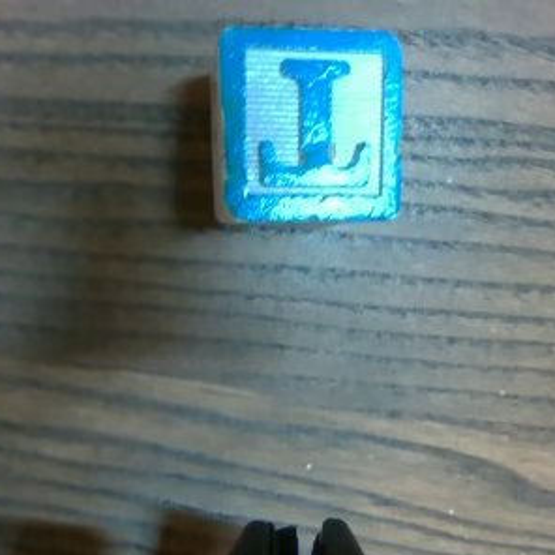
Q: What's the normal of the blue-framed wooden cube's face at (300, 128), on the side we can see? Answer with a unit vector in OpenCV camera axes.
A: (0.15, 0.07, -0.99)
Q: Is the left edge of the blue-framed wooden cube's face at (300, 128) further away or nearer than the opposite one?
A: Nearer
